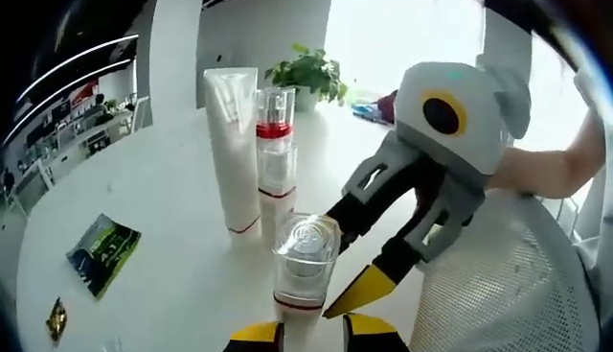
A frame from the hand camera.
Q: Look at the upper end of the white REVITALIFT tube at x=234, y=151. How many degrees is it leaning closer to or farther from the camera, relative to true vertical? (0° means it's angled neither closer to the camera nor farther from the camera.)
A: Farther from the camera by 5 degrees.
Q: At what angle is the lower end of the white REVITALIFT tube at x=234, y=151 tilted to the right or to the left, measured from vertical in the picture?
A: To the right by 5 degrees.
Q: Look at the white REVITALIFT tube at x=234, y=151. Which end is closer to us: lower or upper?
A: The upper end.
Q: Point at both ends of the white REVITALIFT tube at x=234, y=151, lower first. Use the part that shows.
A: x=247, y=238 and x=231, y=66
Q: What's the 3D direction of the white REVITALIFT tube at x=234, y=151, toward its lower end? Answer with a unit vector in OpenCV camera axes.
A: [-0.04, 0.91, 0.41]
